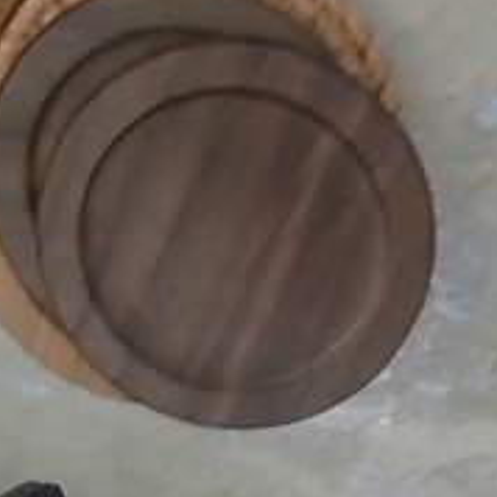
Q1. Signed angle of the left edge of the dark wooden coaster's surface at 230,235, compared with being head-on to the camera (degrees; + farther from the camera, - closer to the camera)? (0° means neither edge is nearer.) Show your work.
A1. Normal (right, down, forward): [-0.04, 0.23, -0.97]
Result: 3

